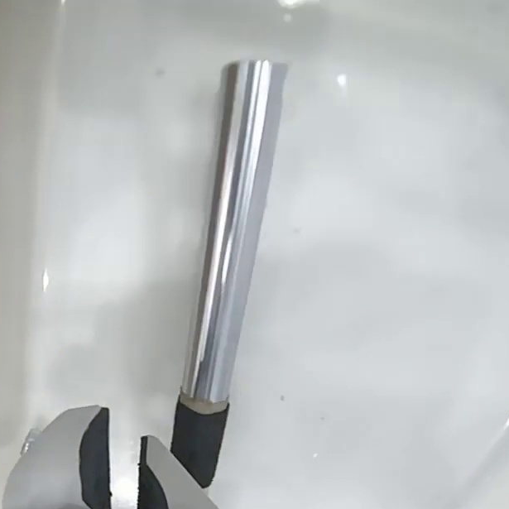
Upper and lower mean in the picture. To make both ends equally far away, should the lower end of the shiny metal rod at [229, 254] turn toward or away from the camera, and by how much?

turn it 4° toward the camera

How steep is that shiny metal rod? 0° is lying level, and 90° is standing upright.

2°

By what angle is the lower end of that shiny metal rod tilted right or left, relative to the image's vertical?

10° left

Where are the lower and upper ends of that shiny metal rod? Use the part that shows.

[202, 403] and [261, 60]

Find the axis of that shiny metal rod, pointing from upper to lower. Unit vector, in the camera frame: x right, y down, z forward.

(-0.15, 0.99, 0.05)

